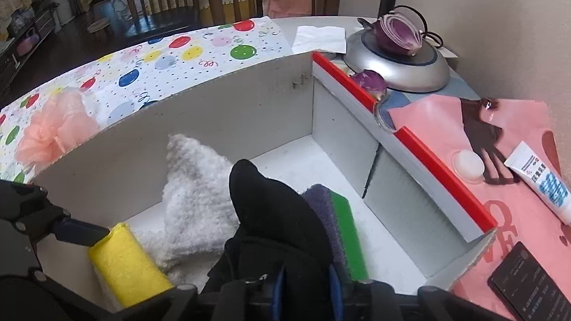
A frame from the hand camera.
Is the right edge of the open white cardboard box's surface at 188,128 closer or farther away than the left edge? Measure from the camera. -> farther away
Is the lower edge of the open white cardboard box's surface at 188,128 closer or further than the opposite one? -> further
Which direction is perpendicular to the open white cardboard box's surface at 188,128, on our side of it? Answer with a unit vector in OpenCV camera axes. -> (0.49, 0.62, -0.62)
